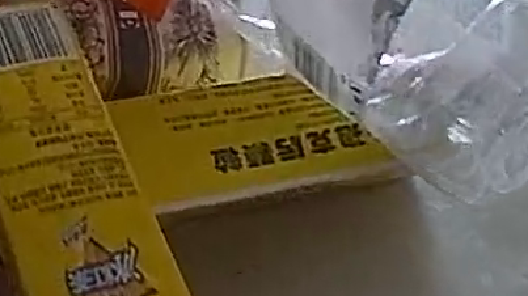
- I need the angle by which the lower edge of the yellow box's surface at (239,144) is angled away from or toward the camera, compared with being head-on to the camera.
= 30° toward.
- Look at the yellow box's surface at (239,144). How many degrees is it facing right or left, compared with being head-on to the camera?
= 11° right.
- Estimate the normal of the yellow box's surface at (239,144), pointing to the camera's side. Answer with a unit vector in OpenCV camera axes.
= [0.19, -0.48, -0.86]
